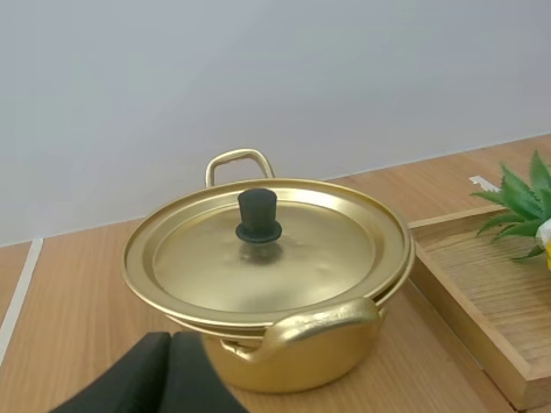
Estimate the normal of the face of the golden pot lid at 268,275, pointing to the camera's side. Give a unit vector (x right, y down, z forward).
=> (-0.09, -0.89, -0.46)
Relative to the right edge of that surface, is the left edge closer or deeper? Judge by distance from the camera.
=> deeper
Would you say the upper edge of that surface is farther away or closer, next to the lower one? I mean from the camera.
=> farther away
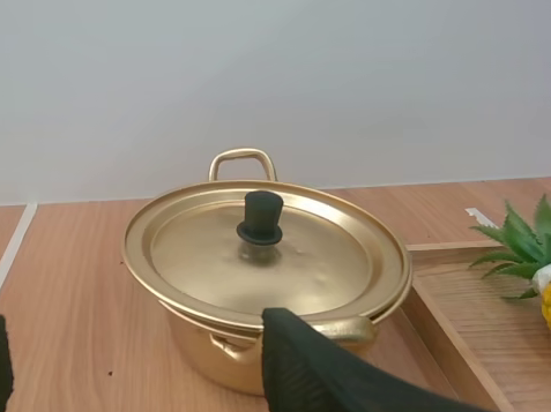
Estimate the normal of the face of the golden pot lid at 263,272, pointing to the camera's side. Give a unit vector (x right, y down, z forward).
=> (0.07, -0.88, -0.46)
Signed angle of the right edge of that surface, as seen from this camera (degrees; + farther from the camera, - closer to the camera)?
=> 7
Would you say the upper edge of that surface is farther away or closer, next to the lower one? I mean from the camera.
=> farther away
